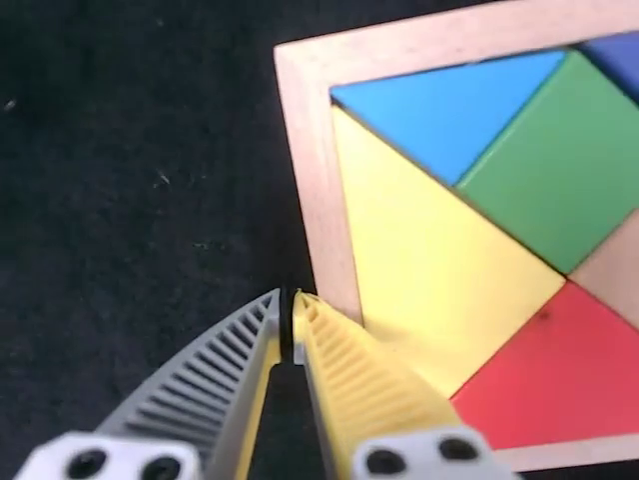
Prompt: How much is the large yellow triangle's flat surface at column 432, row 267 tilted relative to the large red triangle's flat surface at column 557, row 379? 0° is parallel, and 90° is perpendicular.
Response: 3 deg

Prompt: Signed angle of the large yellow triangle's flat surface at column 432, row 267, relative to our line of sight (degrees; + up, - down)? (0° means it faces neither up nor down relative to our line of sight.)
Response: -21

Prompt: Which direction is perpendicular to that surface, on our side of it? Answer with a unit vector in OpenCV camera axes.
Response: x=-0.03, y=0.29, z=-0.96

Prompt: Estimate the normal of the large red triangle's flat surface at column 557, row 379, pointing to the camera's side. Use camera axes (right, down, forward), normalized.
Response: x=0.04, y=0.29, z=-0.96

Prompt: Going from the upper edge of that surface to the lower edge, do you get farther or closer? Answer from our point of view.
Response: Farther

